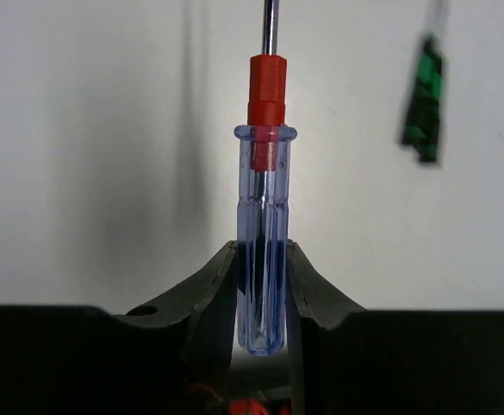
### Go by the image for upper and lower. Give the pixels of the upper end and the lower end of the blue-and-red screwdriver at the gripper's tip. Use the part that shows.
(x=267, y=0) and (x=258, y=354)

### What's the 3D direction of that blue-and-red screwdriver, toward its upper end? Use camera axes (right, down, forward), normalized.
[0.02, -0.99, -0.16]

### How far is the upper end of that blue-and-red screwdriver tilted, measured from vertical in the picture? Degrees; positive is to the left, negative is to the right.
-1

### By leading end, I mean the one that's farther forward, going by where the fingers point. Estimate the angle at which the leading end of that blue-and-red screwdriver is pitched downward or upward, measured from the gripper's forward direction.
Upward by 49°.

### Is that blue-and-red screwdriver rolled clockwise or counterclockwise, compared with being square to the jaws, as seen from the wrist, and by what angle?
Clockwise by 2°.

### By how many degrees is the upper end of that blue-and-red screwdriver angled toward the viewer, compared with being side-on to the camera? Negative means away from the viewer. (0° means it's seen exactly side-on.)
7

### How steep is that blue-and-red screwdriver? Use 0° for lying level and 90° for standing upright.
0°.

